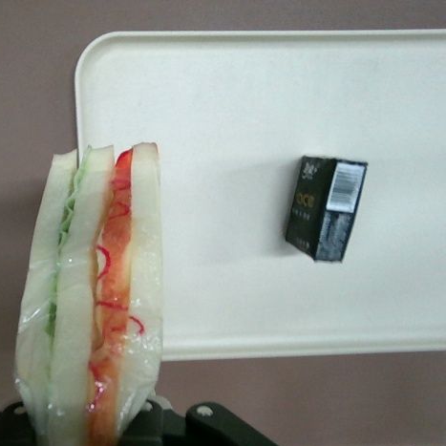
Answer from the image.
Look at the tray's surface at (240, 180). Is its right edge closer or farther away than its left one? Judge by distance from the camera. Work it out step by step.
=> Normal (right, down, forward): (0.24, 0.21, -0.95)
Result: farther away
